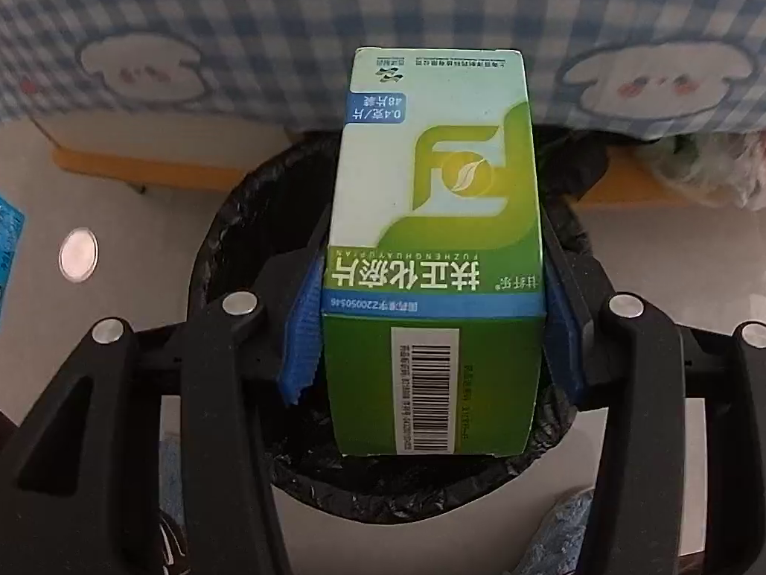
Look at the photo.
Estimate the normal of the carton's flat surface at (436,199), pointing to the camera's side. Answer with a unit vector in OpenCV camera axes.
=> x=-0.11, y=-0.20, z=-0.97
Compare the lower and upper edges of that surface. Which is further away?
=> upper
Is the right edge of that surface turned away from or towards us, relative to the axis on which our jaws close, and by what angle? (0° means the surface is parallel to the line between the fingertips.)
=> 0°
